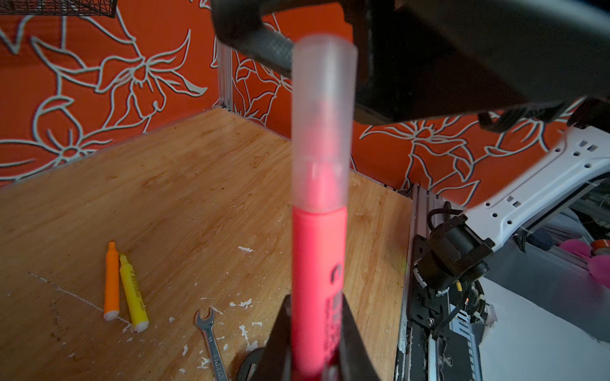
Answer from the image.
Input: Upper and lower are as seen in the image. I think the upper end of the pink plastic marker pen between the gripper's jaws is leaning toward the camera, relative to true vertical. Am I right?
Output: nope
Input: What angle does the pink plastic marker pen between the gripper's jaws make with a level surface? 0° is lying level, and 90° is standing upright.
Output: 58 deg
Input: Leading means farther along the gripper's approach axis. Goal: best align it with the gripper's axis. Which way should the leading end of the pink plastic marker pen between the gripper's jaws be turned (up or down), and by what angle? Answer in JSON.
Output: {"turn": "down", "degrees": 74}
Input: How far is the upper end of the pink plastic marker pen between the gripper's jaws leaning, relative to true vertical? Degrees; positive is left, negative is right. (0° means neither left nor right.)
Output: 22
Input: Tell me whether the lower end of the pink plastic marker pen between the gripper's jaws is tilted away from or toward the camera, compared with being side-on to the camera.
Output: away
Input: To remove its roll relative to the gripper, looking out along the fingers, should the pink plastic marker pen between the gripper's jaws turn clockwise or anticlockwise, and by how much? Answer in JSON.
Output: {"turn": "clockwise", "degrees": 1}
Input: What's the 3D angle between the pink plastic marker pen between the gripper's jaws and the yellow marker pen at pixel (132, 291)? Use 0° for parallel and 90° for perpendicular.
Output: 60 deg
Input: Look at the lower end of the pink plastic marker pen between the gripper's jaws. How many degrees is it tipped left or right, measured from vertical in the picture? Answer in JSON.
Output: {"direction": "none", "degrees": 0}
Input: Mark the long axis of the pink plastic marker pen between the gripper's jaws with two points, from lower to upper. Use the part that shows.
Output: (320, 378) and (318, 35)
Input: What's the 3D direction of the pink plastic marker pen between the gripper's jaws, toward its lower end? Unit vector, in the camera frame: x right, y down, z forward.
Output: (0.02, 0.98, 0.22)
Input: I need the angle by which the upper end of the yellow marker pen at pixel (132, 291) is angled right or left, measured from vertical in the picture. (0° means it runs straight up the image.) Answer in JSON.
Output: {"direction": "left", "degrees": 15}
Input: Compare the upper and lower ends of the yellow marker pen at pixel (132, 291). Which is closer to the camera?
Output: the lower end
